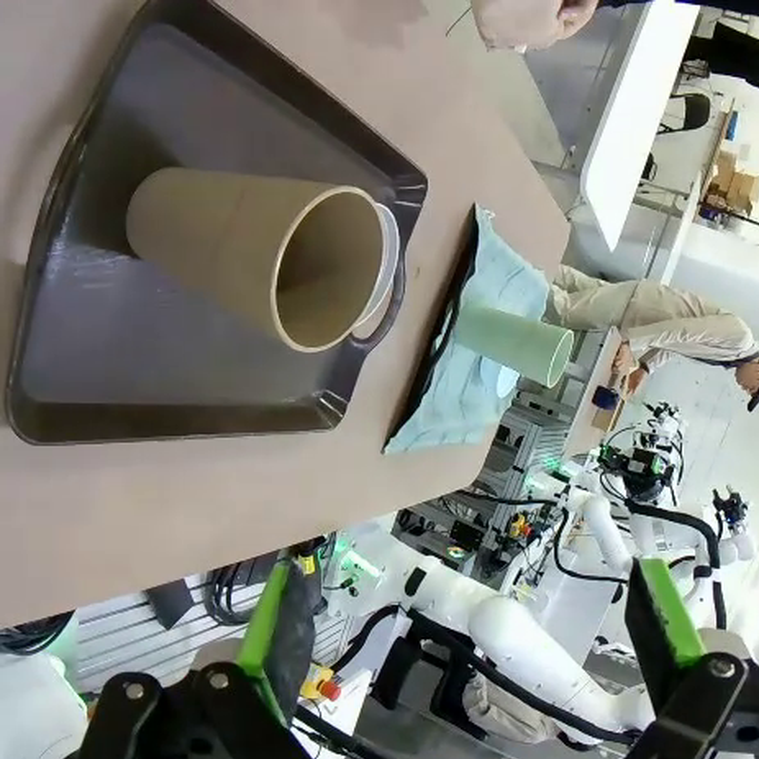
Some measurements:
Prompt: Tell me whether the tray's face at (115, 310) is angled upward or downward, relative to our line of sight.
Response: down

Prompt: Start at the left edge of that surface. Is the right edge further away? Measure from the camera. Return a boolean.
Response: true

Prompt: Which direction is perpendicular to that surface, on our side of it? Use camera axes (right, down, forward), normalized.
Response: (0.81, 0.35, -0.47)

